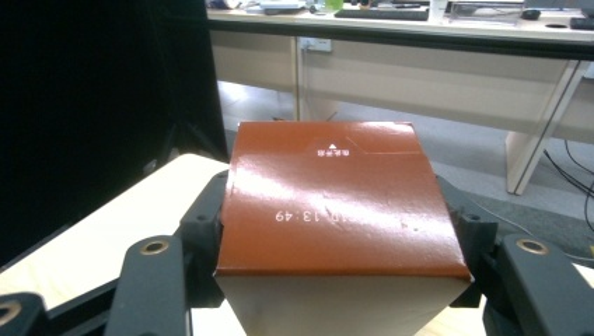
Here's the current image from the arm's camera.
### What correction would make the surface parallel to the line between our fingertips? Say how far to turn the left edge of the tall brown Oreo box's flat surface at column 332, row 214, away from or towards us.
turn it 1 degree towards us

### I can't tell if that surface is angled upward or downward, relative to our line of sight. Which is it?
up

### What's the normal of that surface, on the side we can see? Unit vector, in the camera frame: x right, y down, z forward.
x=-0.02, y=-0.67, z=-0.74

